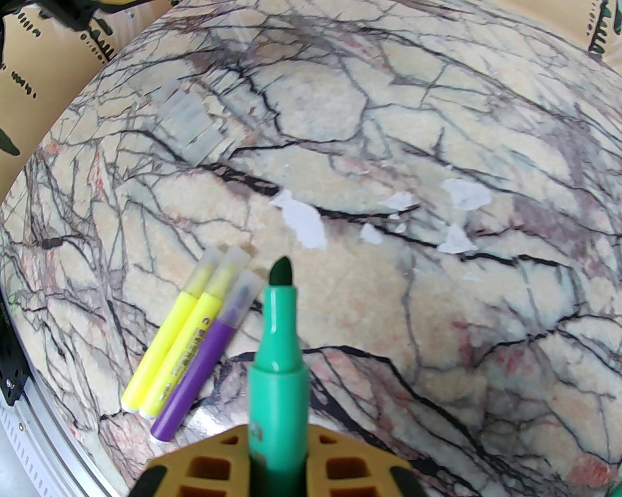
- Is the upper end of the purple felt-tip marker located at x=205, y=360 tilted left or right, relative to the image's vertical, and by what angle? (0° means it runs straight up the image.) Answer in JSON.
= {"direction": "right", "degrees": 30}
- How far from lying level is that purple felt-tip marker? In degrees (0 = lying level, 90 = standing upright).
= 2 degrees
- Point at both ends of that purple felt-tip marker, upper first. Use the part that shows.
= x=256, y=274 and x=157, y=442
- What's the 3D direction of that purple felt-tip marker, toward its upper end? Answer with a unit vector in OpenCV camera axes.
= (0.47, -0.84, 0.28)
